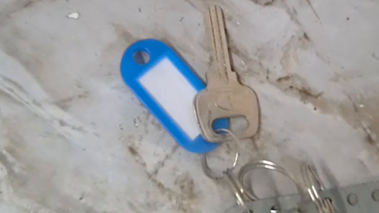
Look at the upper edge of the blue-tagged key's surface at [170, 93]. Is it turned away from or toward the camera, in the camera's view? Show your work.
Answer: Normal (right, down, forward): x=0.05, y=-0.24, z=-0.97
Result: Away
